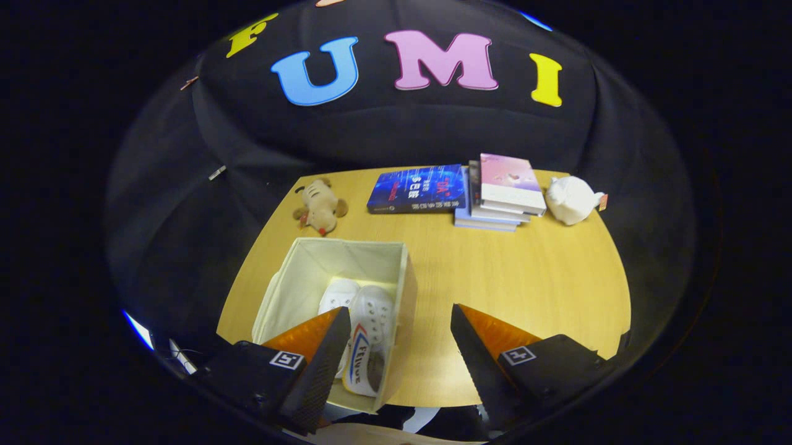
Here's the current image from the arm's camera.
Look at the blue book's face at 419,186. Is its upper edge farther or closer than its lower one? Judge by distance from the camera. farther
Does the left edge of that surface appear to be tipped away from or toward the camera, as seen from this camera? away from the camera
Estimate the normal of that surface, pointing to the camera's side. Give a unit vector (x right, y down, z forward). (-0.29, -0.66, -0.69)
